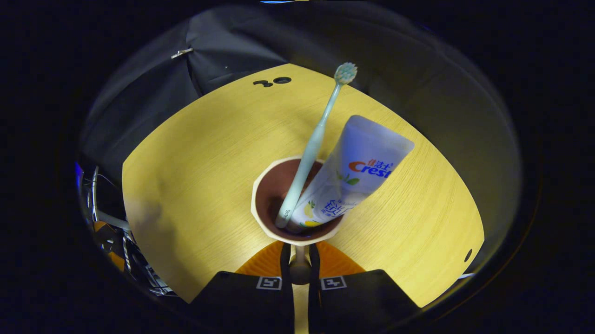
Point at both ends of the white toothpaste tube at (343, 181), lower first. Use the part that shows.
(291, 232) and (389, 125)
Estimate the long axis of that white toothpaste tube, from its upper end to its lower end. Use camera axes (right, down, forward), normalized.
x=-0.31, y=0.68, z=0.66
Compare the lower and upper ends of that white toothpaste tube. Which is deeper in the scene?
Lower.
